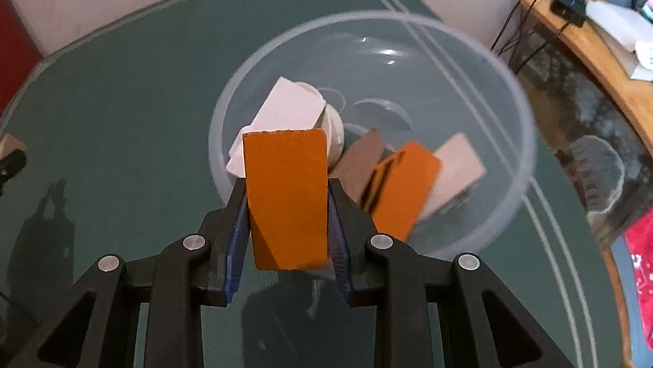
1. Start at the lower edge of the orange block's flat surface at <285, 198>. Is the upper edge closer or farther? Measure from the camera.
Closer
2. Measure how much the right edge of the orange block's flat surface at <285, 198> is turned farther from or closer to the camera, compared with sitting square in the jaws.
Farther from the camera by 1 deg
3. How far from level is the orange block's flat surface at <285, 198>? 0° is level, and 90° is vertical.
46 deg
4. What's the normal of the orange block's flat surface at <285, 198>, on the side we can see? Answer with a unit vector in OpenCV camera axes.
[0.14, 0.28, -0.95]
